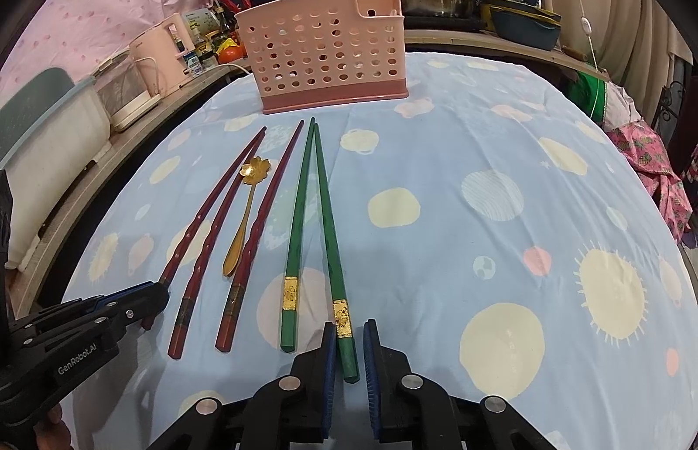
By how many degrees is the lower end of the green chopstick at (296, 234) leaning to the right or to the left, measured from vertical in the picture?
6 degrees left
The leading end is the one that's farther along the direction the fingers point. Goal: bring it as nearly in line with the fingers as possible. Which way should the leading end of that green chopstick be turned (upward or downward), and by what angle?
turn it 40 degrees down
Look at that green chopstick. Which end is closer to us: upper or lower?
lower
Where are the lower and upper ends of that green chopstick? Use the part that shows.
(287, 352) and (313, 117)
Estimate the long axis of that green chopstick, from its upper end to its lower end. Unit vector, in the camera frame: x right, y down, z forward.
(0.04, 0.73, -0.69)
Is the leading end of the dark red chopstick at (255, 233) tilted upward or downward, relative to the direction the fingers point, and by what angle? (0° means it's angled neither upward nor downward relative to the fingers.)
42 degrees up
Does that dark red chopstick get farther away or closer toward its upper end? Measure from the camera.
farther away
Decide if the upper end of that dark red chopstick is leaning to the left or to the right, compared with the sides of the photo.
right
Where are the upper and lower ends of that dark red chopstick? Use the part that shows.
(302, 120) and (221, 352)
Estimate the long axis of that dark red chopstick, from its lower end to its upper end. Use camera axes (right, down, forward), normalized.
(0.08, -0.75, 0.66)
